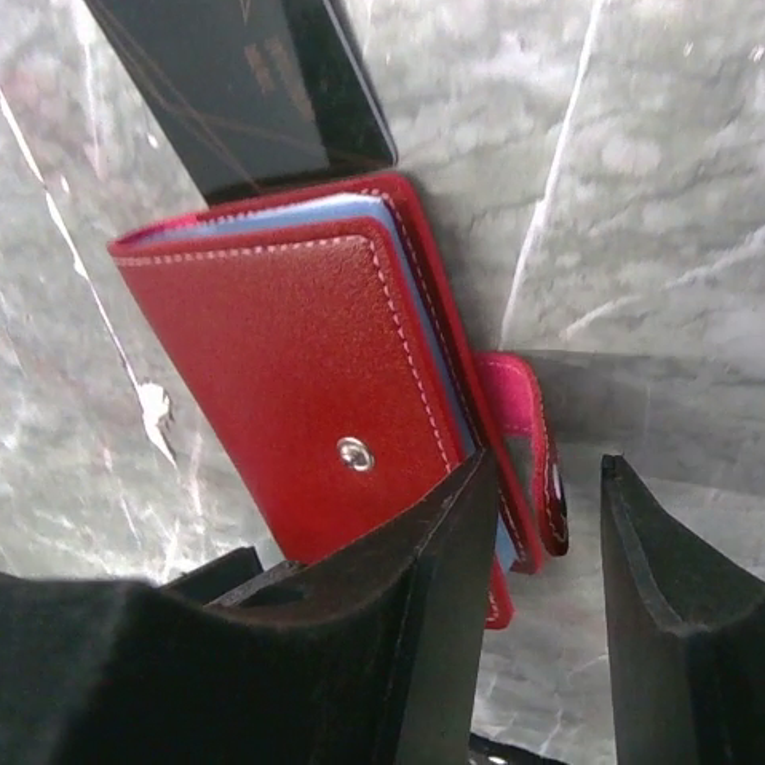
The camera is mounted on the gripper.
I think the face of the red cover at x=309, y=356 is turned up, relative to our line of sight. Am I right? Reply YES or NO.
NO
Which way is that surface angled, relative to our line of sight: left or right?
Left
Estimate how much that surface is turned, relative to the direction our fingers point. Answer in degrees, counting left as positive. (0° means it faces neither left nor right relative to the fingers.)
19
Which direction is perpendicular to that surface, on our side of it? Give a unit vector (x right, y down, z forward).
x=-0.51, y=0.52, z=-0.68
